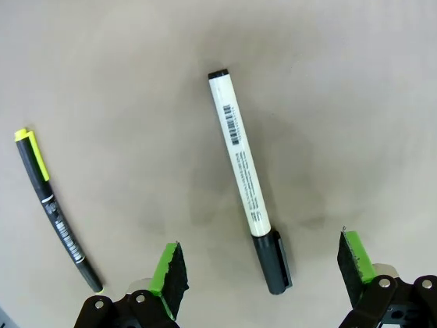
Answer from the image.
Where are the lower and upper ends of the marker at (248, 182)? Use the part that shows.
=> (281, 293) and (216, 71)
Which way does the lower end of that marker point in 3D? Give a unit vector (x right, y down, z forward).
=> x=0.29, y=0.91, z=0.30
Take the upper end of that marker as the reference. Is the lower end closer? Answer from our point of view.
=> nope
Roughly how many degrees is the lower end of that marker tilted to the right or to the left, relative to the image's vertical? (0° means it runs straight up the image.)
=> right by 16°
